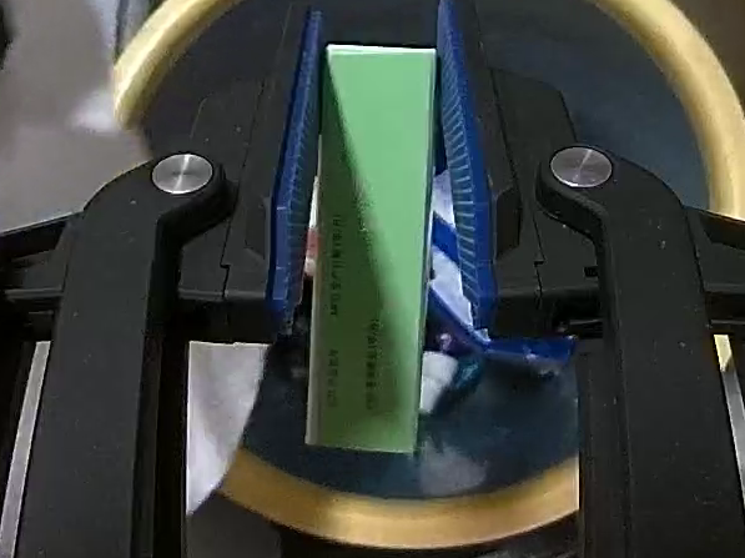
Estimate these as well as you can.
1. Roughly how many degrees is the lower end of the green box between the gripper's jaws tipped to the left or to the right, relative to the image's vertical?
To the left by 5 degrees
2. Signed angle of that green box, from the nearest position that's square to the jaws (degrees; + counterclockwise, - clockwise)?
-6
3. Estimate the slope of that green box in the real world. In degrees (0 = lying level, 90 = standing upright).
20 degrees
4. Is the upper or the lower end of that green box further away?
The lower end
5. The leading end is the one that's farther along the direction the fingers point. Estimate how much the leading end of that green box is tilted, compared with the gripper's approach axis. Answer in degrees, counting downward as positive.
-56
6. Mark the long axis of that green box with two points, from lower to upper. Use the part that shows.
x=354, y=450 and x=391, y=47
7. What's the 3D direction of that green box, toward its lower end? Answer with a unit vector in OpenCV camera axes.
(-0.09, 0.96, 0.25)
